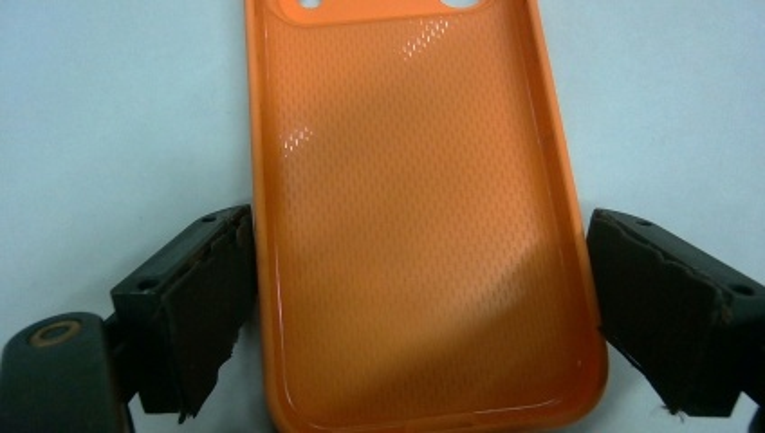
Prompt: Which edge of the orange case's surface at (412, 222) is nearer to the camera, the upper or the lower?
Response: Lower.

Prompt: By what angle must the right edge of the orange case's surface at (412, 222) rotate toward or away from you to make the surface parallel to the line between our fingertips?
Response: 0°.

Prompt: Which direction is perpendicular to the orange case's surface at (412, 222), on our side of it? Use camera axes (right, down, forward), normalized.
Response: [0.00, -0.18, -0.98]

